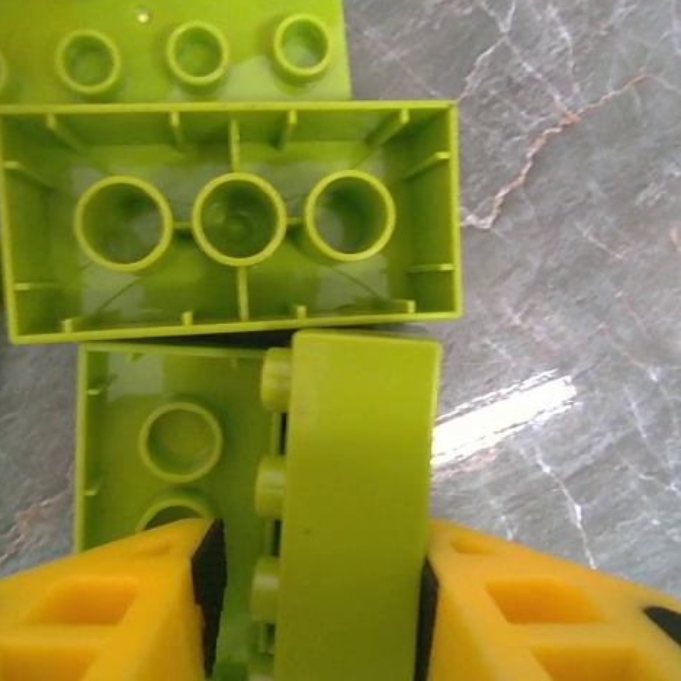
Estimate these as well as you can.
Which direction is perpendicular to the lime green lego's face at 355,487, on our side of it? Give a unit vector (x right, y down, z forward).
x=-0.04, y=0.09, z=-1.00
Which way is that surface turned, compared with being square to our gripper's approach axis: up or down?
up
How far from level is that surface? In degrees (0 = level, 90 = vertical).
13 degrees
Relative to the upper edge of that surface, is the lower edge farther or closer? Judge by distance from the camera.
farther
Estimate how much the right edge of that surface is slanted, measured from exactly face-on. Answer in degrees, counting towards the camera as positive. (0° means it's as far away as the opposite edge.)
1
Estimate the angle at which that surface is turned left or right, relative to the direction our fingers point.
left by 5 degrees
